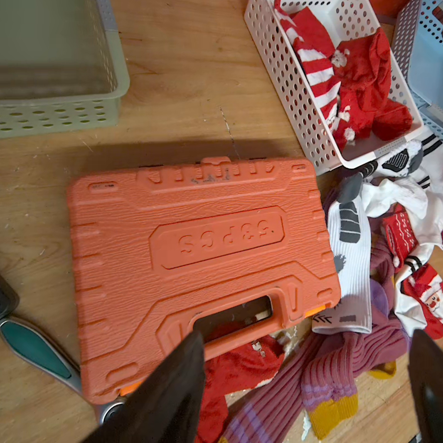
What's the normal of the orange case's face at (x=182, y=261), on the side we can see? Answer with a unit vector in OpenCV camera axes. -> x=0.22, y=-0.14, z=-0.97
